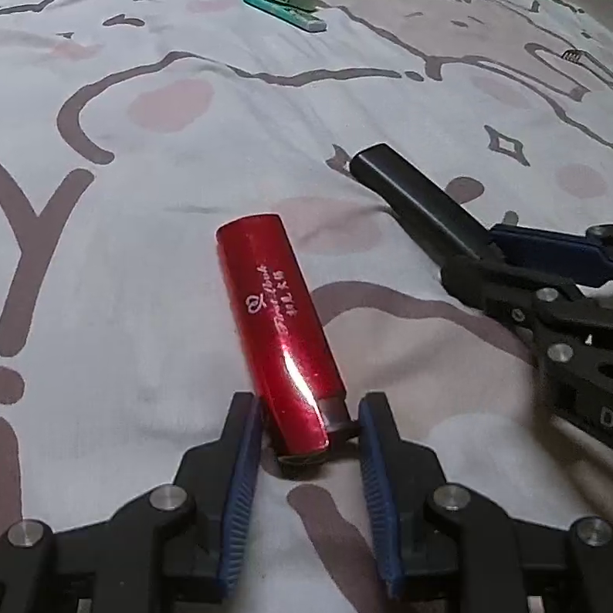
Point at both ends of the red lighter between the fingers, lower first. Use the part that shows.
(x=325, y=459) and (x=245, y=216)

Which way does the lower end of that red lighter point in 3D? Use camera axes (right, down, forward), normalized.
[0.30, 0.79, -0.53]

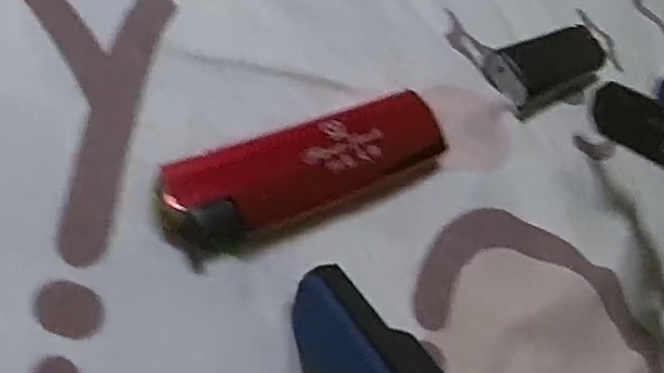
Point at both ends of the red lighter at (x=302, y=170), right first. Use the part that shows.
(x=436, y=113) and (x=164, y=221)

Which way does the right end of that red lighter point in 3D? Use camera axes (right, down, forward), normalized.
[0.76, -0.31, 0.58]

